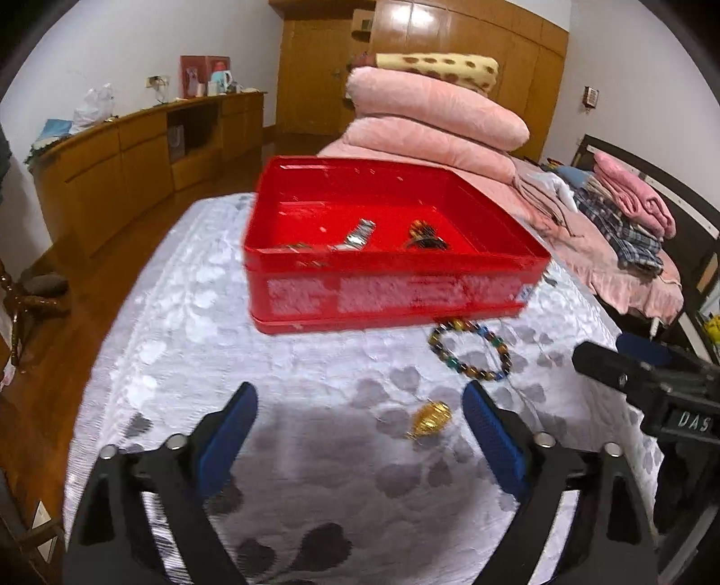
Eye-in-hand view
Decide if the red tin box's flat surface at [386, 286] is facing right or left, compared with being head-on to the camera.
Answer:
right
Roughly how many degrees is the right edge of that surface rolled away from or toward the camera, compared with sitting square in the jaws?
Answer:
away from the camera by 11 degrees
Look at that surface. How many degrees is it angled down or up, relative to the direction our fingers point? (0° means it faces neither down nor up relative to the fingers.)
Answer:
down by 29 degrees
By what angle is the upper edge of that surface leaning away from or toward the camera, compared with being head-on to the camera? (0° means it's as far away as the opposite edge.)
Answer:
toward the camera by 41 degrees
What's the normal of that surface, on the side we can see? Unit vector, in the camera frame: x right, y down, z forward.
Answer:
(0.19, 0.65, -0.73)
